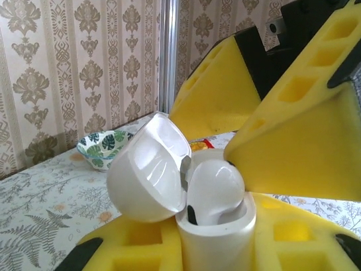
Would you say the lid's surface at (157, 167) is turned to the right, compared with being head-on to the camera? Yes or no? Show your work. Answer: Normal (right, down, forward): x=0.73, y=-0.63, z=-0.28
Result: yes
